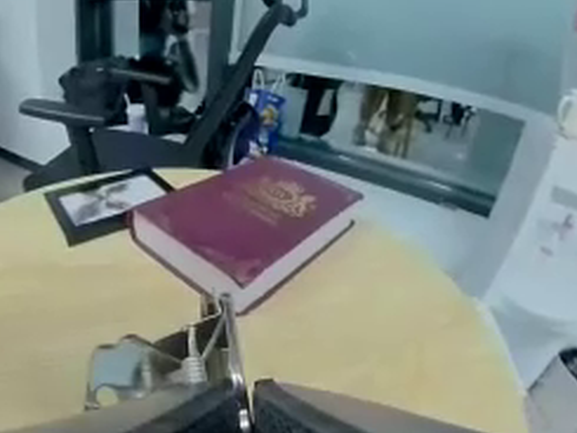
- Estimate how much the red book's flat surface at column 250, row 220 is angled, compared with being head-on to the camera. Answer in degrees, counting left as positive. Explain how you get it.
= Normal (right, down, forward): (0.13, -0.84, -0.53)
Result: -8
